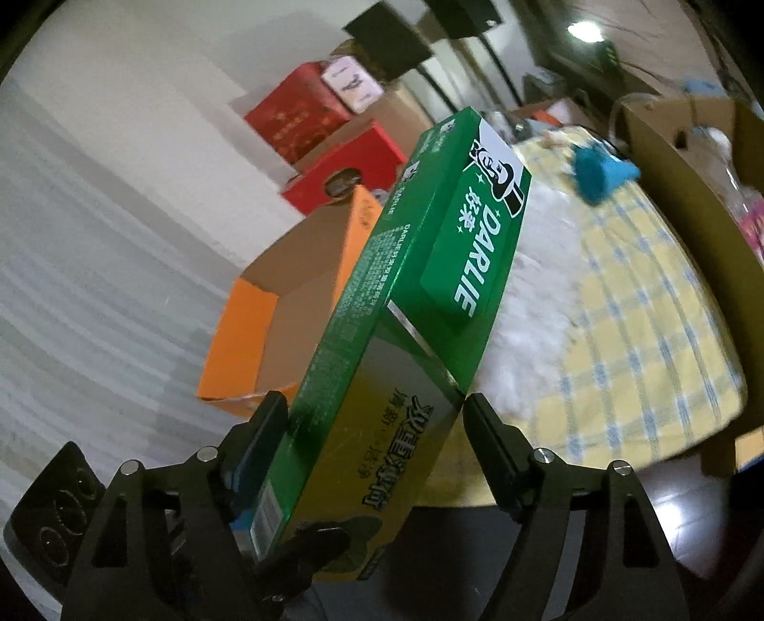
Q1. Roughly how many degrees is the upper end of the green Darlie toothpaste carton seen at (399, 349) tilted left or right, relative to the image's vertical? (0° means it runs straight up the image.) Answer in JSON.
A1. {"direction": "right", "degrees": 24}

